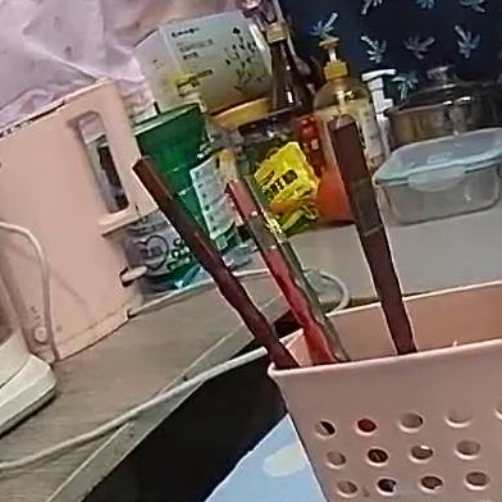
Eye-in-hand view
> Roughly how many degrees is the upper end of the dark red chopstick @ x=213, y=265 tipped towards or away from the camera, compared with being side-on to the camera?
1 degree away
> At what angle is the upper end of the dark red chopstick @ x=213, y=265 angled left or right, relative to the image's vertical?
36 degrees left
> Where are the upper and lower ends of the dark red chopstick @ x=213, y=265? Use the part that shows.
x=138, y=159 and x=292, y=370
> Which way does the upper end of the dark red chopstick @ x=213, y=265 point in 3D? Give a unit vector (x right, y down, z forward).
(-0.60, -0.80, 0.00)
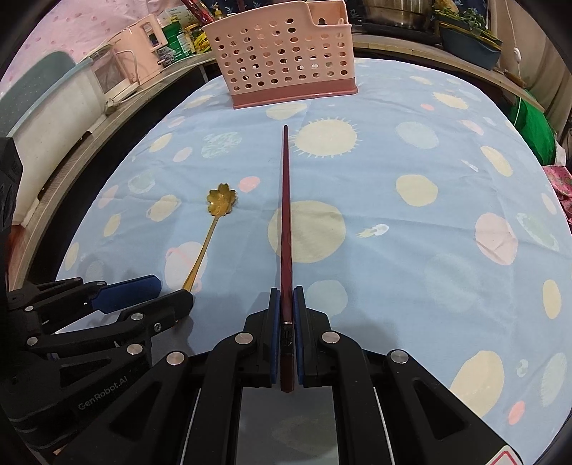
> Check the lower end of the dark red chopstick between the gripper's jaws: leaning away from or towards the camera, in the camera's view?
Towards
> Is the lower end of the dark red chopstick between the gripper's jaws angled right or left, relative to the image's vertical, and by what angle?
0 degrees
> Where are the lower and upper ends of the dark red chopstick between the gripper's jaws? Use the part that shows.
x=287, y=392 and x=285, y=125
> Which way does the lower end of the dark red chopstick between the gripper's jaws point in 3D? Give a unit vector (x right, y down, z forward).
(0.00, 0.79, -0.61)
